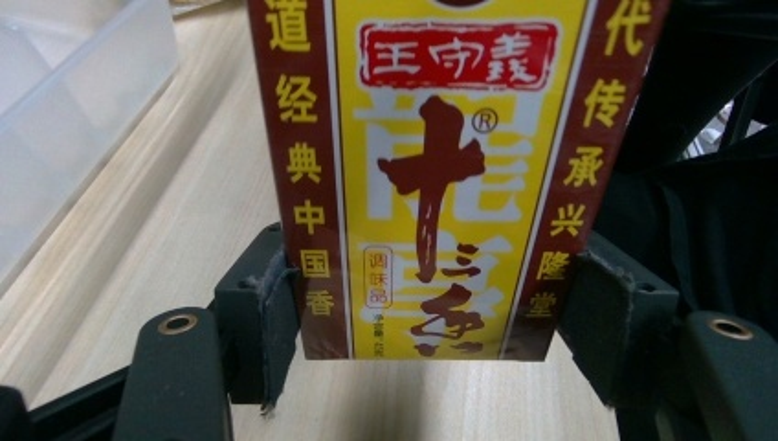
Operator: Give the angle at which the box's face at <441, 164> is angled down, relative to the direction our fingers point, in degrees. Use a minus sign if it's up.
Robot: 17
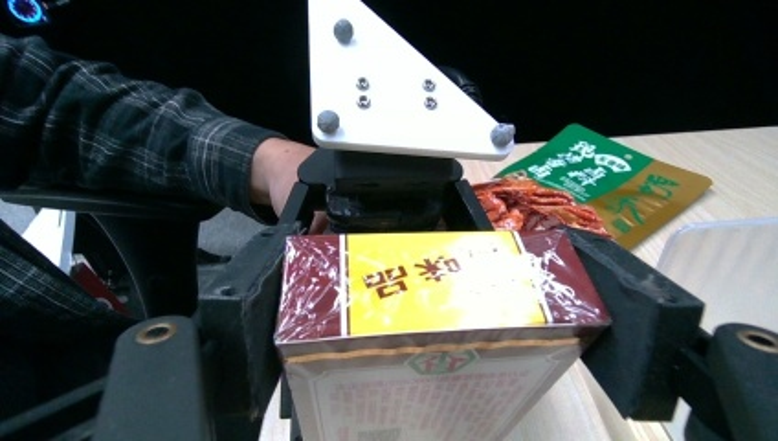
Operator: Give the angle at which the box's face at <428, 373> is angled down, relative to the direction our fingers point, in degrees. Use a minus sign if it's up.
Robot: 26
